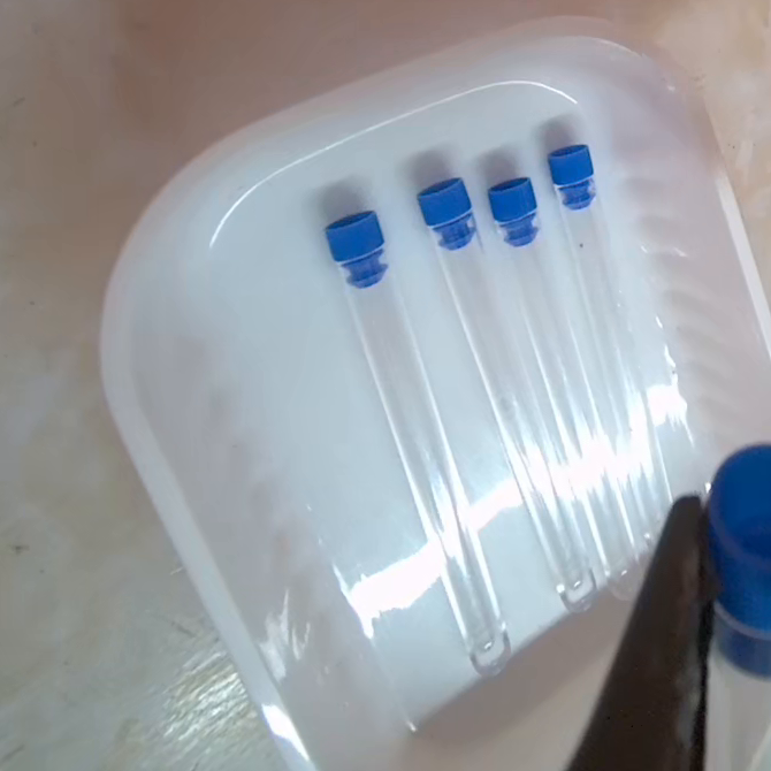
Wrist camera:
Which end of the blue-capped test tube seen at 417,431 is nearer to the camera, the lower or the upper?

Upper

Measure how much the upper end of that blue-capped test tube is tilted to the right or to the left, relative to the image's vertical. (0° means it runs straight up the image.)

Left by 19 deg

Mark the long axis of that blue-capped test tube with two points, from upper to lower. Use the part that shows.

345,216 and 497,669

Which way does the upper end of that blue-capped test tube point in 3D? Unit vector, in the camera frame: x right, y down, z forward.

[-0.35, -0.86, -0.37]

